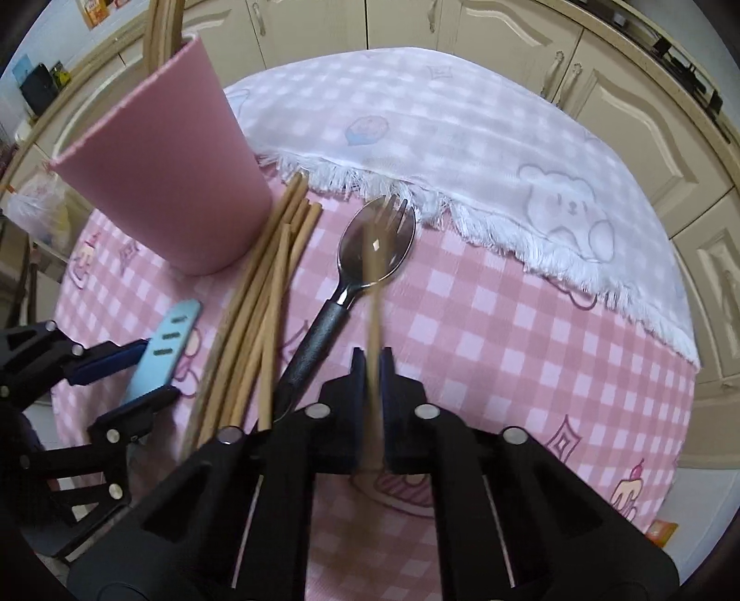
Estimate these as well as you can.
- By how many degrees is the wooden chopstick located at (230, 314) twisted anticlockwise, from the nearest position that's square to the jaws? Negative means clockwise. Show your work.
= Ends: upper (300, 173); lower (185, 462)
Axis, lower to upper (right, down, forward): x=0.32, y=-0.92, z=0.24
Fingers: x=0.01, y=-0.31, z=0.95
Result: -22
